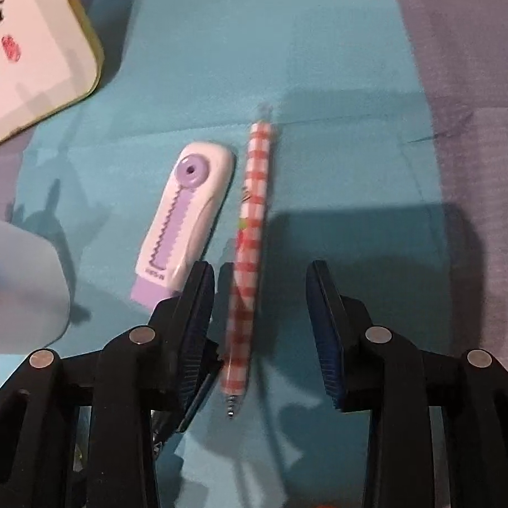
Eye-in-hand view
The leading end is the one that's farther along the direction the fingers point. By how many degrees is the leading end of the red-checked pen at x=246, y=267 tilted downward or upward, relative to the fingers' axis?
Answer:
upward by 55 degrees
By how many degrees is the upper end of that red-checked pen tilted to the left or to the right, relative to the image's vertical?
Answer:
to the right by 6 degrees
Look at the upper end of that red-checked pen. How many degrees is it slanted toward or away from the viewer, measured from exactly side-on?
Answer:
away from the viewer by 6 degrees
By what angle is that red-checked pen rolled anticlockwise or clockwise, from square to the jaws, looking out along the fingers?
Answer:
clockwise by 6 degrees
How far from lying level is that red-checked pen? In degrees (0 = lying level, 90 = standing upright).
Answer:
1 degree
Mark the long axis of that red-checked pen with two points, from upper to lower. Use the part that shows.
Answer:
x=262, y=117 and x=231, y=417
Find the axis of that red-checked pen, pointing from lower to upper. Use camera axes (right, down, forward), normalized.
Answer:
x=0.10, y=-0.99, z=0.13
